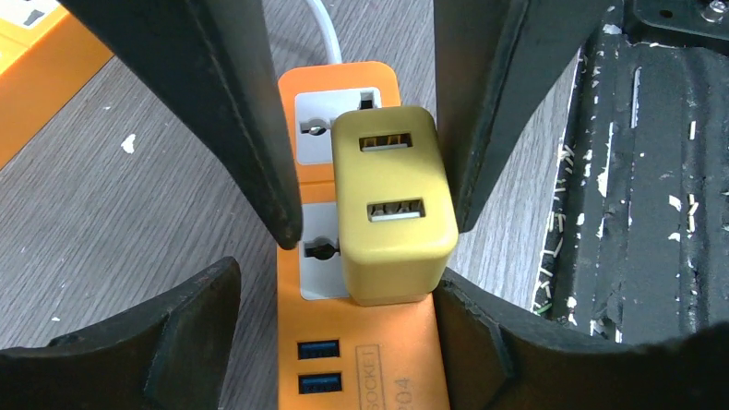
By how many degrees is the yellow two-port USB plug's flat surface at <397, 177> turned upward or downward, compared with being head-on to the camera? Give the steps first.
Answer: Normal (right, down, forward): x=-0.03, y=-0.41, z=-0.91
Result: Up by 28 degrees
